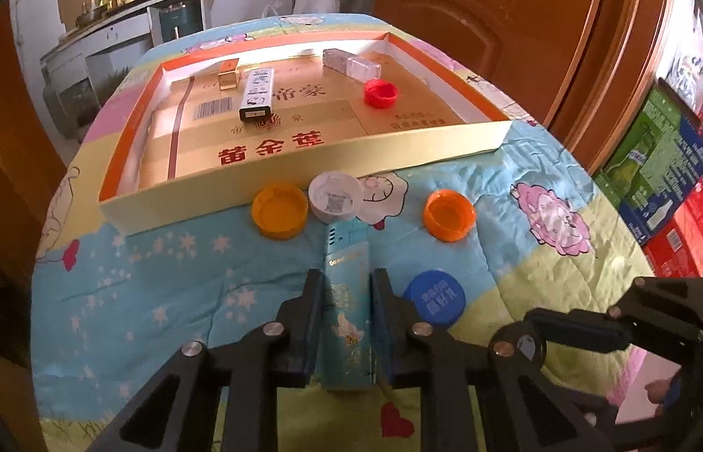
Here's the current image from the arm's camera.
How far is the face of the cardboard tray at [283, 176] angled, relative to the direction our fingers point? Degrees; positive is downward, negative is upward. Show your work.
Normal (right, down, forward): [0.36, 0.80, -0.48]
Fingers: [-0.02, -0.33, 0.94]
Result: 39

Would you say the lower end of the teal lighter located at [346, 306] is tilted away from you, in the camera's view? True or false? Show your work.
Ends: lower [345, 391]; upper [347, 220]
Axis, upper to lower (right, down, forward): [0.00, 0.85, -0.53]
Result: false

